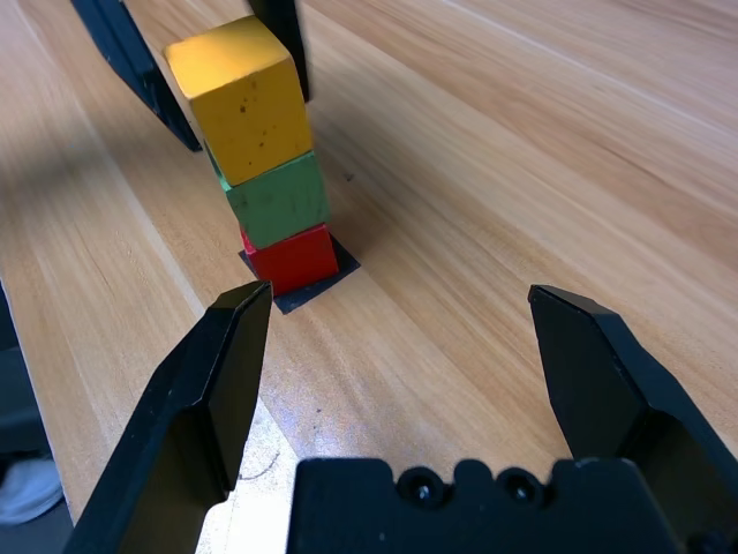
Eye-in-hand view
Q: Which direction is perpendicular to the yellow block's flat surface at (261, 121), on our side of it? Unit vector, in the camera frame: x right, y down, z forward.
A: x=0.43, y=0.67, z=-0.61
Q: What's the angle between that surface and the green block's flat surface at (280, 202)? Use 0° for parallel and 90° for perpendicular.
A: 2 degrees.
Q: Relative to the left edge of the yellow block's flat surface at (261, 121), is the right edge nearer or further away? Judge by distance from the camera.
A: Further away.
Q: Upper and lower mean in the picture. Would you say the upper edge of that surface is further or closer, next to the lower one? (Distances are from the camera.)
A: Closer.
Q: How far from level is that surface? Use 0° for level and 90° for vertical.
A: 85 degrees.
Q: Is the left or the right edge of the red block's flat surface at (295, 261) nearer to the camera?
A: Left.
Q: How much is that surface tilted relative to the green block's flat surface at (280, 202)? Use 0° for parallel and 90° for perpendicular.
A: 3 degrees.
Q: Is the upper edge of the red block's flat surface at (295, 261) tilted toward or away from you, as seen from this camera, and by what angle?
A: Toward by 47 degrees.
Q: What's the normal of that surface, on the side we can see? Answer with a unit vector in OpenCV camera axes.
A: x=0.37, y=0.73, z=-0.58
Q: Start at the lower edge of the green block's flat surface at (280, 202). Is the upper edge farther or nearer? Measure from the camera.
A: Nearer.
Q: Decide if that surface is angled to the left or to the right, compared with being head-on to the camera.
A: Right.
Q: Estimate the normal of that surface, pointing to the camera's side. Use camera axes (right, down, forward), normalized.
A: x=0.40, y=0.69, z=-0.60
